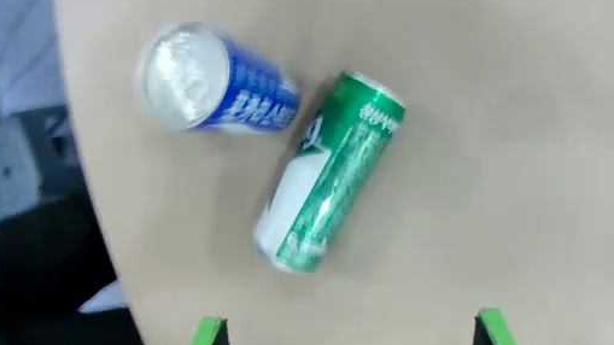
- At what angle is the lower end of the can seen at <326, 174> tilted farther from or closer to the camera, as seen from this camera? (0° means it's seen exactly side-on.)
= 9° farther
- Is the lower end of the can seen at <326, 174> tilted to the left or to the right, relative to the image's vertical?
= Left
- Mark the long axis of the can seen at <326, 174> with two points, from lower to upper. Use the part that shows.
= <275, 265> and <377, 84>
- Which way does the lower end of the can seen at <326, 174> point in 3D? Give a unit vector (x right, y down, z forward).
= x=-0.48, y=0.86, z=0.16
